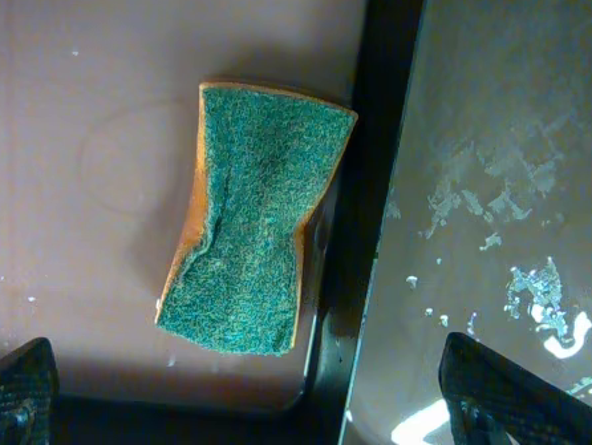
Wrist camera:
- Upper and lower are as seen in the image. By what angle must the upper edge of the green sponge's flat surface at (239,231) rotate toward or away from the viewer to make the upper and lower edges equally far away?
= Turn it 16° away from the viewer
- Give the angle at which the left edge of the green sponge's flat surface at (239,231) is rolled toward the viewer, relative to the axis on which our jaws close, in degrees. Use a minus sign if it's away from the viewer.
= -2
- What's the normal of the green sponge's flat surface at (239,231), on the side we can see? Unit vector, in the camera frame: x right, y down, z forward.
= x=0.06, y=0.25, z=-0.97
